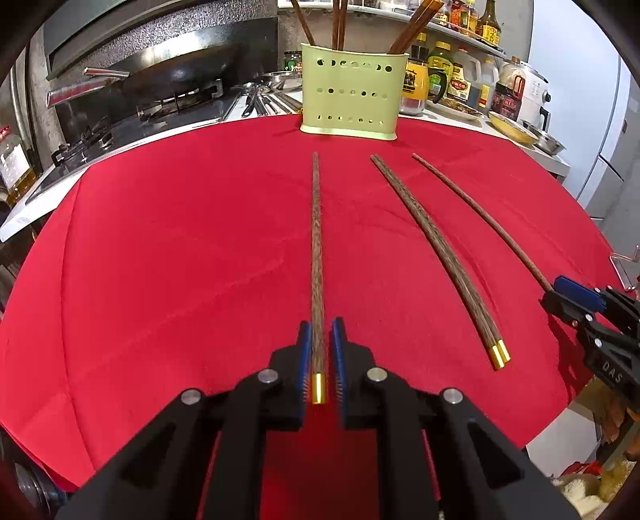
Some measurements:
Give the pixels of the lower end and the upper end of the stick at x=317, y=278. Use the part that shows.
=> x=320, y=403 and x=315, y=152
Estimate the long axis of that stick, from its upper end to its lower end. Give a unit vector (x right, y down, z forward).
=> x=0.02, y=0.75, z=-0.66
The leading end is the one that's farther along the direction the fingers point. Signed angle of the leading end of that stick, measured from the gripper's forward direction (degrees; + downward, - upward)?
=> -36
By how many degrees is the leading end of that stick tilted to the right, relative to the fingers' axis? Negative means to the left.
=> -1
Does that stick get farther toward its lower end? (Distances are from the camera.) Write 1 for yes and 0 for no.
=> 0
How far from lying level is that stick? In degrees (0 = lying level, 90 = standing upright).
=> 1°
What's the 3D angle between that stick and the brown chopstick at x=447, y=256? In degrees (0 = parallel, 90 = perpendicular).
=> 10°
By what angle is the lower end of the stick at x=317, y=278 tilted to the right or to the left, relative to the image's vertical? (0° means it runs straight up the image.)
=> 1° to the right
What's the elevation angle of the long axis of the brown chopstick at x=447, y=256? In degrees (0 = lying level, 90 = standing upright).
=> 1°
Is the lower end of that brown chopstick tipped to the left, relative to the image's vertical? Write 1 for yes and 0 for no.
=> 0
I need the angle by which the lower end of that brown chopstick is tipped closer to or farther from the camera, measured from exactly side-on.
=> 37° closer to the camera
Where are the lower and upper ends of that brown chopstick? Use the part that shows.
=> x=503, y=367 and x=372, y=154
